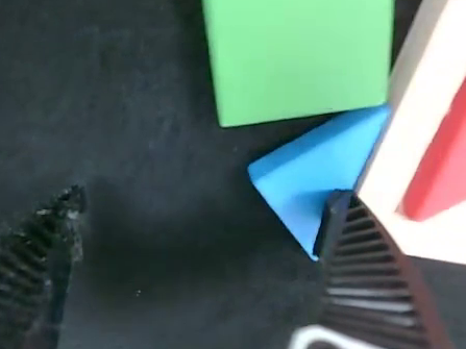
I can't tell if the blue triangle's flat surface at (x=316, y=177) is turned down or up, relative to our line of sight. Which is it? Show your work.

Normal (right, down, forward): x=0.14, y=0.57, z=-0.81
Result: down

